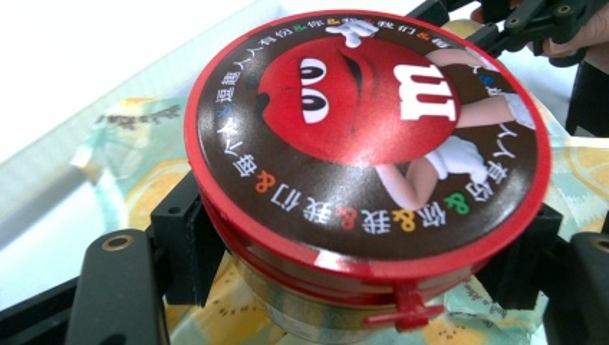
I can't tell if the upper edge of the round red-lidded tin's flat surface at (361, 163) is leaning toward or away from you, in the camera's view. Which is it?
Away
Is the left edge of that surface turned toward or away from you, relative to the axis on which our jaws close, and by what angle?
1 degree toward
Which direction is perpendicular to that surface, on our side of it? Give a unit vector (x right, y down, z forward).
[0.02, -0.54, -0.84]
